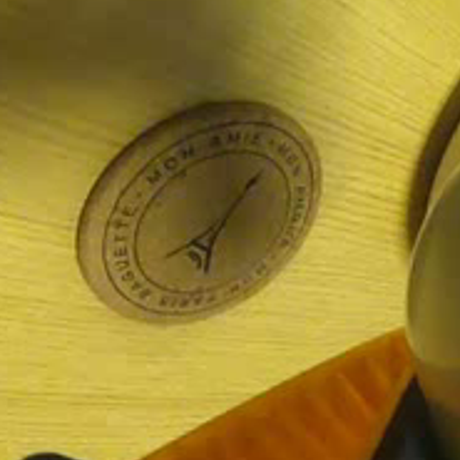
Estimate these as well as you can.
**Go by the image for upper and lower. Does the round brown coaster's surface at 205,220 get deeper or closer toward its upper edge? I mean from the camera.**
Closer.

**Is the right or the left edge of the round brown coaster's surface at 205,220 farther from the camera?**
Right.

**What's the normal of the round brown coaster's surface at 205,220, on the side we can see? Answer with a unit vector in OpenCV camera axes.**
(0.56, 0.52, -0.65)

